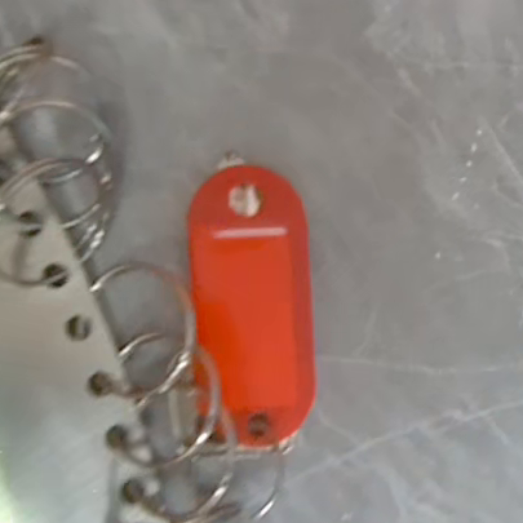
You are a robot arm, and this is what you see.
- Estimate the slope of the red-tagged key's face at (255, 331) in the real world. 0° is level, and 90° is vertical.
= 8 deg
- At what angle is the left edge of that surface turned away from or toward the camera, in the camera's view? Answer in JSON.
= {"direction": "away", "degrees": 4}
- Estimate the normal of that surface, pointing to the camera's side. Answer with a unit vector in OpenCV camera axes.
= [-0.06, 0.03, -1.00]
